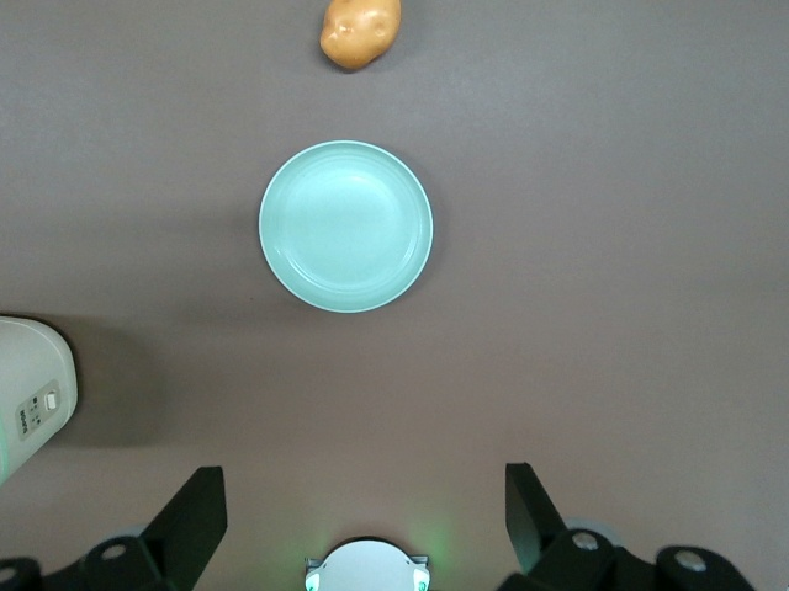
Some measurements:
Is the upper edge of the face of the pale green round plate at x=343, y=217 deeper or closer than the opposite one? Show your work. Normal (right, down, forward): x=0.03, y=0.31, z=-0.95
Result: Closer
